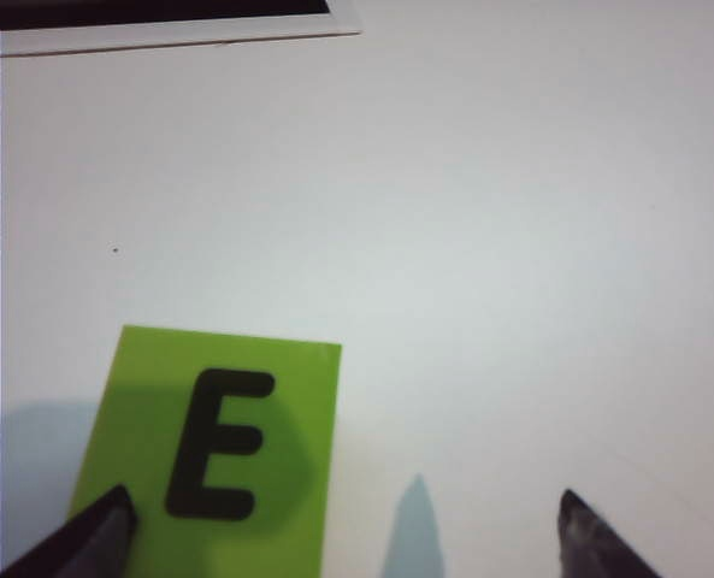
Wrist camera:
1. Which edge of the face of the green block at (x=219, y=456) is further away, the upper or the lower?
upper
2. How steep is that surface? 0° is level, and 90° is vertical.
2 degrees
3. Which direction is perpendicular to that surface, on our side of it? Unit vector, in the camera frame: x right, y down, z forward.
[0.12, -0.50, -0.86]
